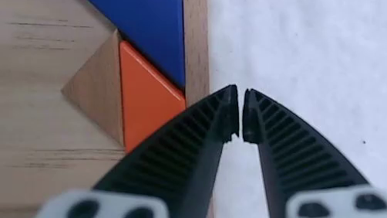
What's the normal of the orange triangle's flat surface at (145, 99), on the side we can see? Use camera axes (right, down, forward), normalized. [-0.17, 0.29, -0.94]
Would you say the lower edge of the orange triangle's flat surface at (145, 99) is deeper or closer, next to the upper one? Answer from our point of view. deeper
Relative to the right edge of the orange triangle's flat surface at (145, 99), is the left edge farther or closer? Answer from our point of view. farther
